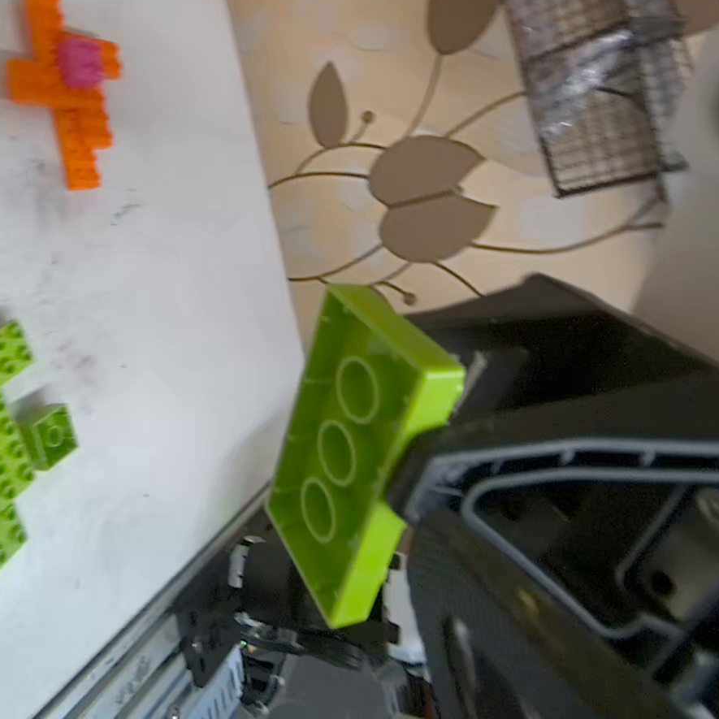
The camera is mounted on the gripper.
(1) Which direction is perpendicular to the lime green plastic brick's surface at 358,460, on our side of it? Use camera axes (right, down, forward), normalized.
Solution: x=-0.76, y=0.02, z=-0.65
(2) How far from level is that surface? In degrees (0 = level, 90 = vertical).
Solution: 61 degrees
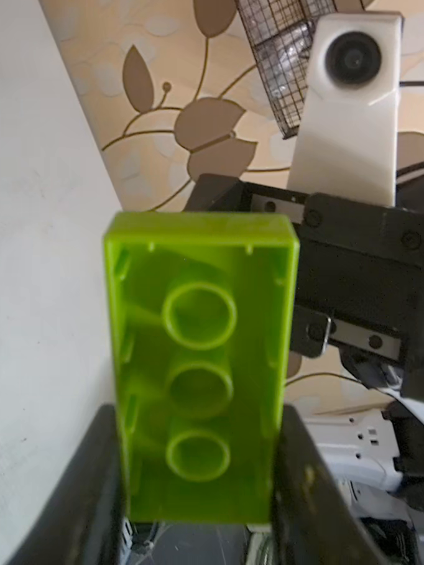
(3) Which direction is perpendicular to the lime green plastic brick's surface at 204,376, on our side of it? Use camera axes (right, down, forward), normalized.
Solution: x=0.04, y=0.45, z=-0.89
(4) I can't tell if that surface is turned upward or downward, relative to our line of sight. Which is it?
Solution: Down
